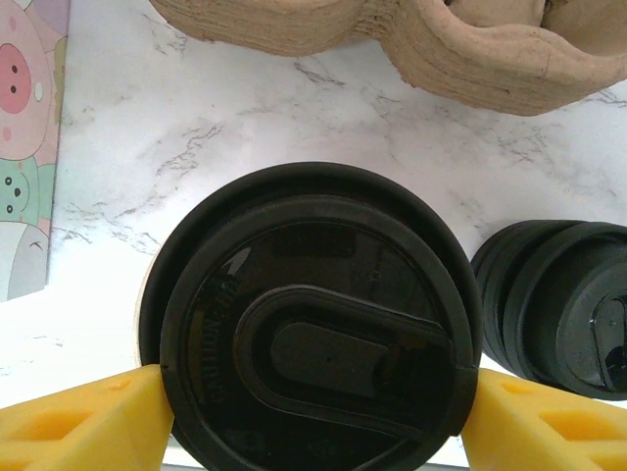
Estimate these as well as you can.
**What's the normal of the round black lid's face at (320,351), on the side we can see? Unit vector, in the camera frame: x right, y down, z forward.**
(0.00, 0.03, -1.00)

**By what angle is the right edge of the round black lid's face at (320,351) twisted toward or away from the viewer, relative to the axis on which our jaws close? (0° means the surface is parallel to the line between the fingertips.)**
0°

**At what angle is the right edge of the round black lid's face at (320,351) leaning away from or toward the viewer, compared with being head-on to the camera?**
Away from the viewer by 1°

